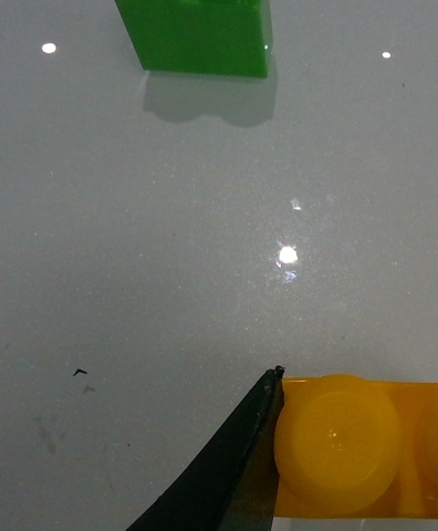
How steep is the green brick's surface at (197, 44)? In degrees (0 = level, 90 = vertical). 88°
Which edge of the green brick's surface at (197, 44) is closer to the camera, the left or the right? right
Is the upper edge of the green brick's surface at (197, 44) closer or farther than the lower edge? closer
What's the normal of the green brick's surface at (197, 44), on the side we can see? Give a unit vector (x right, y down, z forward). [-0.13, 0.90, -0.41]
